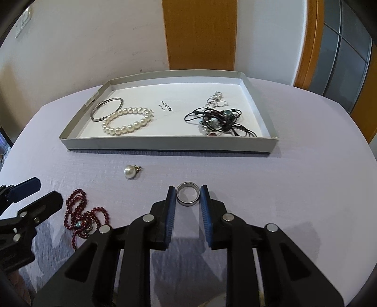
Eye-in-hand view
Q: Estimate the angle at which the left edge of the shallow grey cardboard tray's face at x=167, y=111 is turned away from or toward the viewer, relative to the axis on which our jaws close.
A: Away from the viewer by 3 deg.
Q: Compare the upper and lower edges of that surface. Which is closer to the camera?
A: The lower edge.
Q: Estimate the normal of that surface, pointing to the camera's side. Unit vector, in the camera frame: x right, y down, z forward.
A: [-0.04, -0.62, -0.78]
